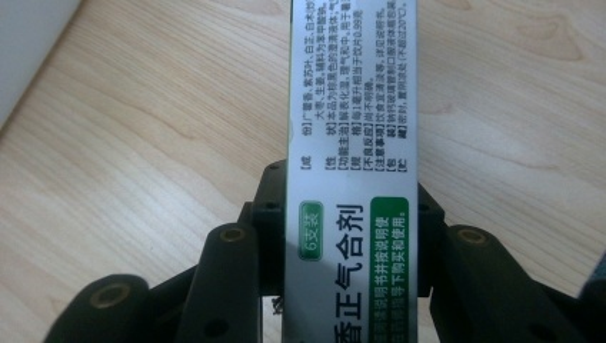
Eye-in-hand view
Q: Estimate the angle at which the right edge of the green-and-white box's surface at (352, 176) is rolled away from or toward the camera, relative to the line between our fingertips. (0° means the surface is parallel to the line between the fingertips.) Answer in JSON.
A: {"direction": "toward", "degrees": 3}
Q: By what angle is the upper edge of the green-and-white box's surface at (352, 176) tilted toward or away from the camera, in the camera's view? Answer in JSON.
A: {"direction": "away", "degrees": 3}
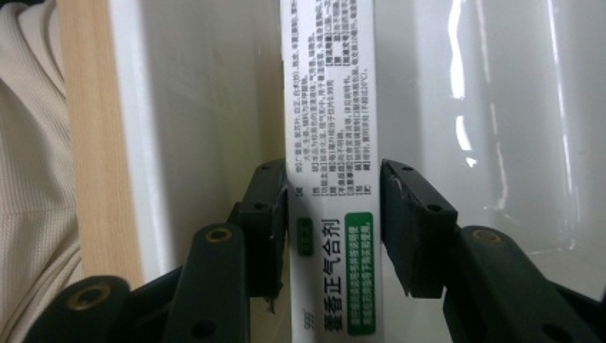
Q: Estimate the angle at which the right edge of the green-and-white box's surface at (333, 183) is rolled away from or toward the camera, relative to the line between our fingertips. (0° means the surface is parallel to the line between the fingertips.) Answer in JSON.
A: {"direction": "toward", "degrees": 6}
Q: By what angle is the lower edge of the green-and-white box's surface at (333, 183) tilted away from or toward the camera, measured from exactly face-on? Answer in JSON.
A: {"direction": "away", "degrees": 5}
